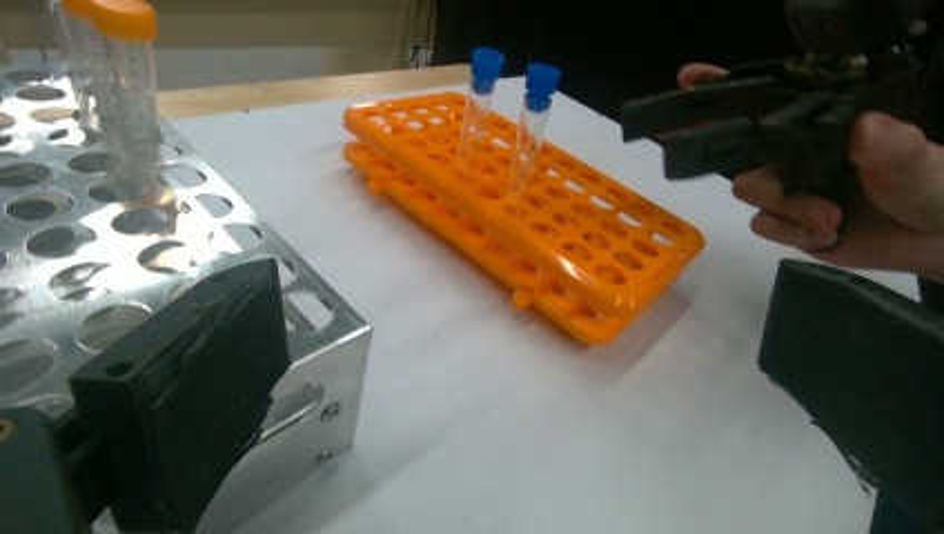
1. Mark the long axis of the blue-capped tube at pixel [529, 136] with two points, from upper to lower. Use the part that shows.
[545, 64] and [514, 203]
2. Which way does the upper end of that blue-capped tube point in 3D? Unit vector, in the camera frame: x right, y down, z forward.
[0.13, -0.75, -0.65]
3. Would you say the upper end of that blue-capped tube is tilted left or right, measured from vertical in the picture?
Right.
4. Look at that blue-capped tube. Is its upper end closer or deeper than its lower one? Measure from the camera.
Closer.
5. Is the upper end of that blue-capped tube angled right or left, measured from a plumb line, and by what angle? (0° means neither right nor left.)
5 degrees left.
